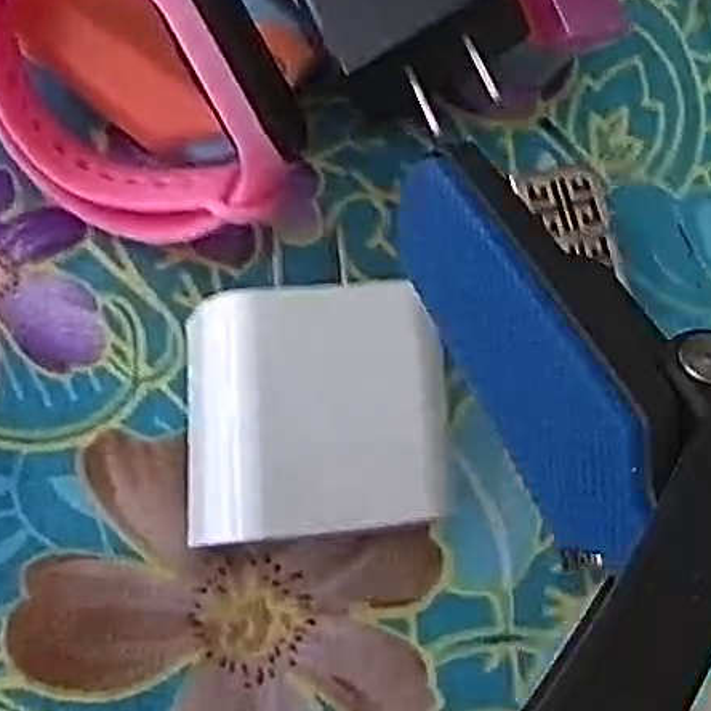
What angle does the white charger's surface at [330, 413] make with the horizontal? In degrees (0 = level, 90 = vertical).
2°
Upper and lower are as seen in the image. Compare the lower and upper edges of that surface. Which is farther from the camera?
upper
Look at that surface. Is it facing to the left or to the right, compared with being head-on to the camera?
right
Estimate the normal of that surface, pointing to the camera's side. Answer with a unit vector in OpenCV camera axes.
(0.30, -0.23, -0.92)
